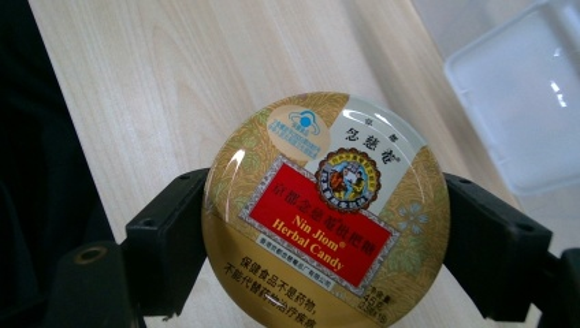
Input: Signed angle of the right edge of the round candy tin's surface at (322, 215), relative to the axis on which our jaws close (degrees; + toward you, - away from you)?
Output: 2
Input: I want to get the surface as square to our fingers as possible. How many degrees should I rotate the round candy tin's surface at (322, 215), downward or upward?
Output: Turn it 18 deg downward.
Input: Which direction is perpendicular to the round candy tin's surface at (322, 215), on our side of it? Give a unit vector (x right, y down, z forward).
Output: x=-0.03, y=-0.01, z=-1.00
